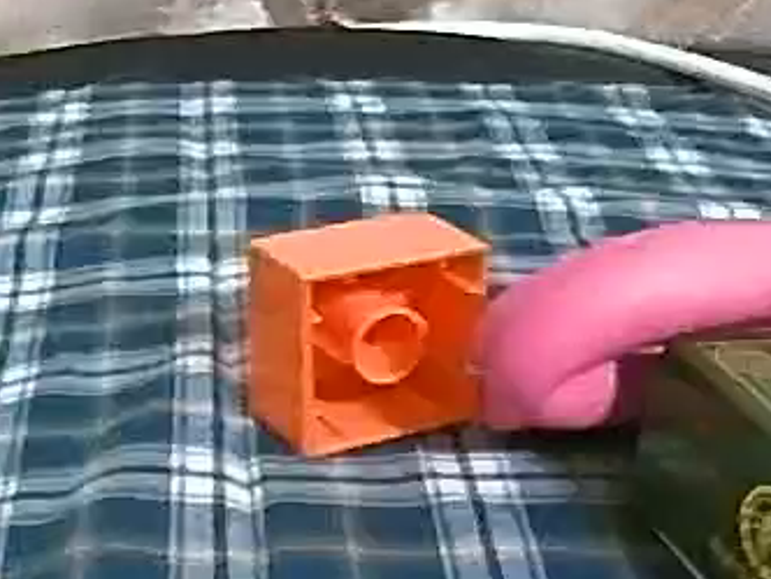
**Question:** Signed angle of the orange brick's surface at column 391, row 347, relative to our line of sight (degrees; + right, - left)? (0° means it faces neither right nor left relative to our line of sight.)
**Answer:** 25

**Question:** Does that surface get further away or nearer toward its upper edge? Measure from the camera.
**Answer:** Nearer

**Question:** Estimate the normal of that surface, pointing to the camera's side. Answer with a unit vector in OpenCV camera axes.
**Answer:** x=0.41, y=0.24, z=-0.88

